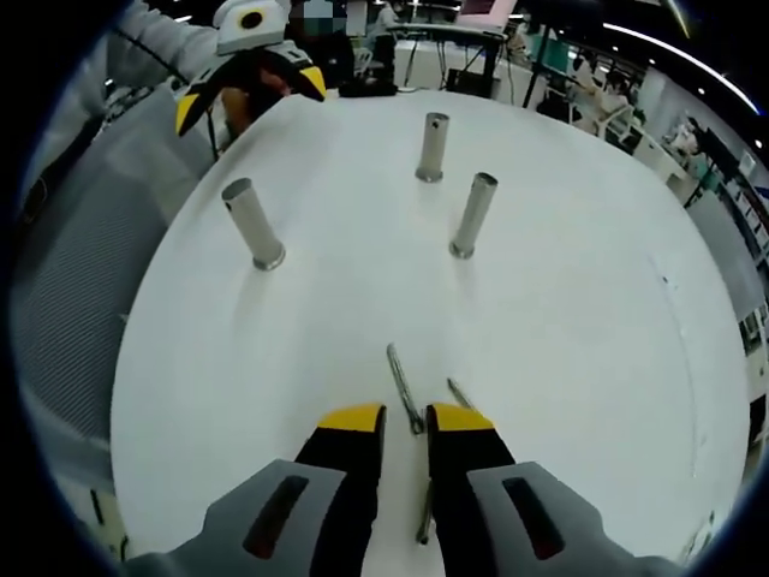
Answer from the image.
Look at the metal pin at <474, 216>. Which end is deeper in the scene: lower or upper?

The lower end

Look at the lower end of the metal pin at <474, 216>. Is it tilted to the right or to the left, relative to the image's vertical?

To the left

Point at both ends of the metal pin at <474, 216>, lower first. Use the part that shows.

<458, 257> and <488, 174>

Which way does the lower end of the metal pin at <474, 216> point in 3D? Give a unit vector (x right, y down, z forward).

[-0.01, 0.52, 0.86]

